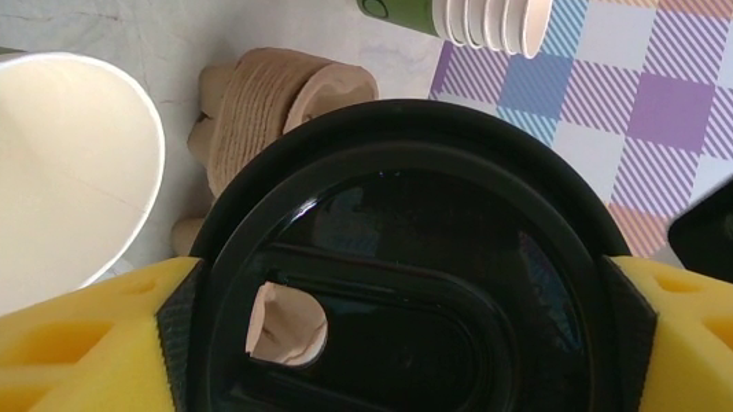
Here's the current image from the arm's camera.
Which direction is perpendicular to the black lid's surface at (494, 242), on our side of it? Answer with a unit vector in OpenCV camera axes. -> (-0.14, 0.13, -0.98)
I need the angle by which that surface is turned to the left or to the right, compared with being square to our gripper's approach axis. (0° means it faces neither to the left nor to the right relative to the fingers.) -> left by 5°
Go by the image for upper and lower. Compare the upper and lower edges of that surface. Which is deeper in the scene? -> lower
